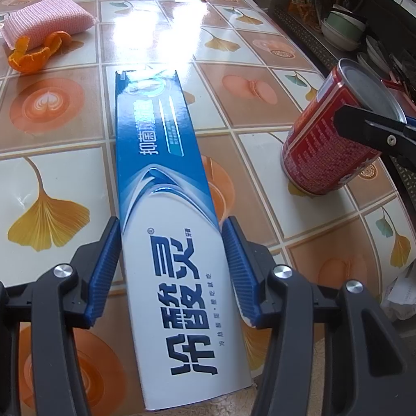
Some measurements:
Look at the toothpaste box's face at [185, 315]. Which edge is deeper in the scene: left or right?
the right edge
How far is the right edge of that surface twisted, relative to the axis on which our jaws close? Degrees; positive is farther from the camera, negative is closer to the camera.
5
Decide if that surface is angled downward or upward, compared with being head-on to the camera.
upward
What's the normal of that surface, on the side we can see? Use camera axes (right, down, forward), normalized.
(0.22, -0.58, -0.78)
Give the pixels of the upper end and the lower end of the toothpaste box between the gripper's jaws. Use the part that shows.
[146, 66] and [201, 404]
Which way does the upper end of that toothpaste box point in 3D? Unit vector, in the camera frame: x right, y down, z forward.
(-0.22, -0.87, 0.44)
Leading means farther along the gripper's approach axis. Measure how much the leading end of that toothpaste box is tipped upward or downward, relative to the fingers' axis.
upward by 36 deg
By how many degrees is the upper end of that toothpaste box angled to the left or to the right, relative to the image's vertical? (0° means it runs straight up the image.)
to the left by 9 deg
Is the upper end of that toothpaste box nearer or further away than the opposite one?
further away
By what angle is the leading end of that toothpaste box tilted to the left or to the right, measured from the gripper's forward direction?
to the left by 10 deg
